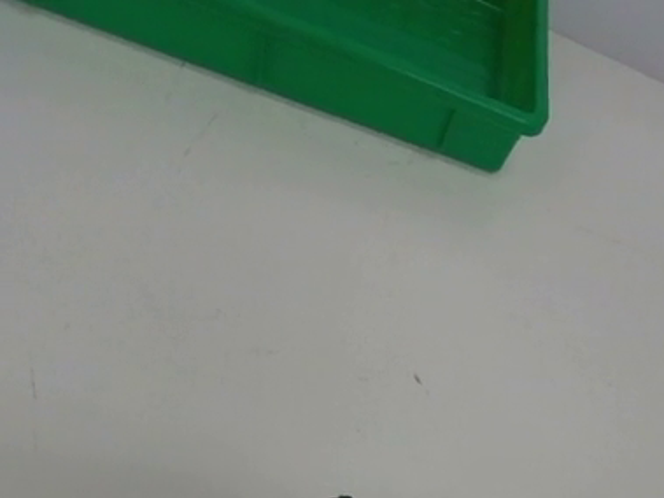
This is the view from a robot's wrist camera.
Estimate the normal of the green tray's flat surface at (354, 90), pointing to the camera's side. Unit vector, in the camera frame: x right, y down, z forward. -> [-0.22, 0.78, -0.58]
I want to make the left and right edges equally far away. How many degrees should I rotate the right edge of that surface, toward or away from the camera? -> turn it 16° away from the camera
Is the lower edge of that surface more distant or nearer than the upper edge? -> more distant
